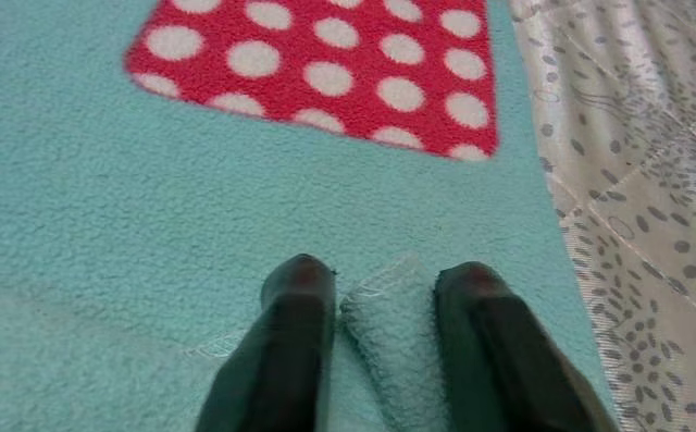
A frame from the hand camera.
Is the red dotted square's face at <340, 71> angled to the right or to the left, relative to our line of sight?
Right.
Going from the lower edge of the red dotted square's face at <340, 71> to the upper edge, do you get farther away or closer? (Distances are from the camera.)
Farther away.
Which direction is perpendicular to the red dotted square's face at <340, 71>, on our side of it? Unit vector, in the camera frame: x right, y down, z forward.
(0.24, -0.58, -0.78)
